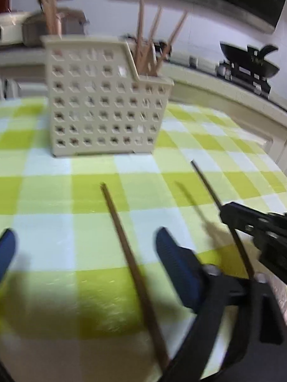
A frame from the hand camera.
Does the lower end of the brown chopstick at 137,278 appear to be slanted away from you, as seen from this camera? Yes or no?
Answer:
no
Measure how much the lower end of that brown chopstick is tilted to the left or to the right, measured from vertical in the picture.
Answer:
19° right
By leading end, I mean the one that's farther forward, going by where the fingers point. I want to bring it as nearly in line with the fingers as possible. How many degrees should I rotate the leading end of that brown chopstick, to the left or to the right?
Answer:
turn it 13° right
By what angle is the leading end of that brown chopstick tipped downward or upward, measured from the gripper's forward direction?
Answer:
29° up
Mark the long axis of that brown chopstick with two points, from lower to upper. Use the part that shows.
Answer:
167,370 and 102,183
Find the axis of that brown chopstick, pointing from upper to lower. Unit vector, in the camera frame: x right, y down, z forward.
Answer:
x=0.39, y=0.72, z=-0.57
